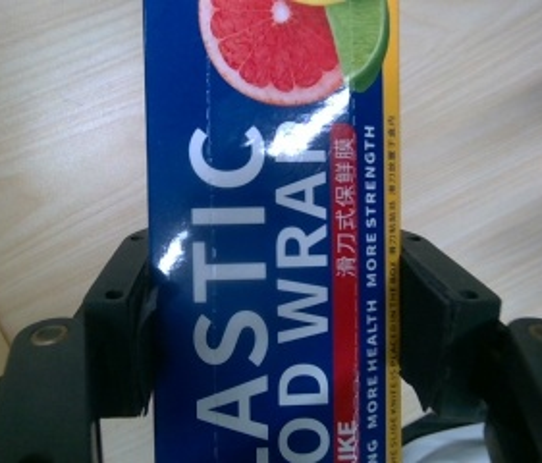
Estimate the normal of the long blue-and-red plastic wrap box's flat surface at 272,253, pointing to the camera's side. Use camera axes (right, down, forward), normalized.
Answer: x=0.13, y=0.00, z=-0.99
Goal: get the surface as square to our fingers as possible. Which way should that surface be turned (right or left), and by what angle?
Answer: Turn it 2° left
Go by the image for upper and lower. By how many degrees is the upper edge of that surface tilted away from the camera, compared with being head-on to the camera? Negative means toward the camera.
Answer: -3
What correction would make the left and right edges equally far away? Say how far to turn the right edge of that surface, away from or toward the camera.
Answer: Turn it 8° toward the camera
